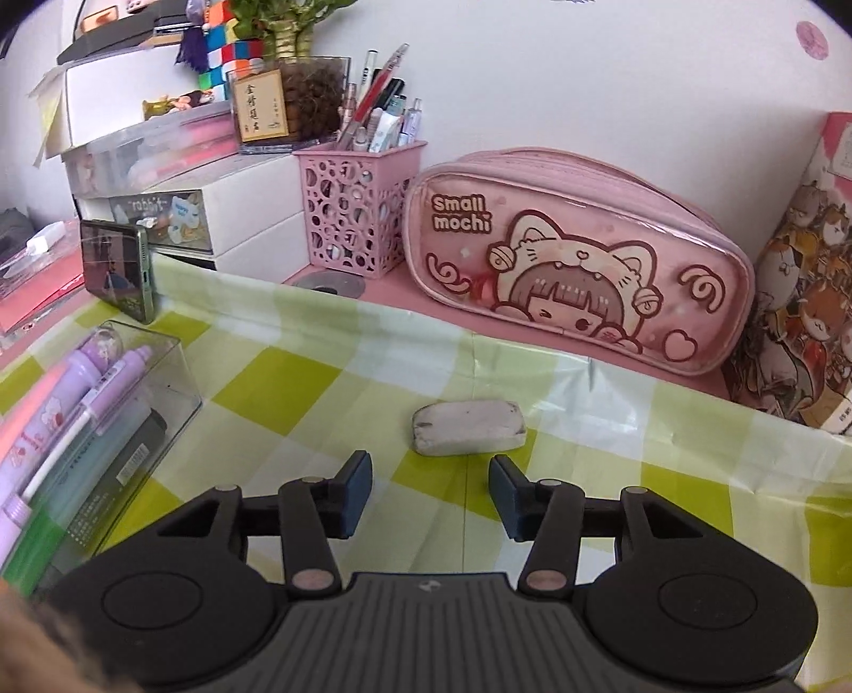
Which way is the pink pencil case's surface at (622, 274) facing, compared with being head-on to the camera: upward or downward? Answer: Down
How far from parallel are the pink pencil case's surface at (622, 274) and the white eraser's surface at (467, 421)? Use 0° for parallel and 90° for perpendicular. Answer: 84 degrees
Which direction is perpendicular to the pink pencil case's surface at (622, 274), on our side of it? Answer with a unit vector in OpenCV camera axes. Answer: [-0.32, 0.52, -0.79]
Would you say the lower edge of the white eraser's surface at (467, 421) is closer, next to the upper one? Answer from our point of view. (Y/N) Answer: Y
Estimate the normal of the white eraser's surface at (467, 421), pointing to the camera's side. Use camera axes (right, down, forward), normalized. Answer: [0.02, -0.76, -0.65]
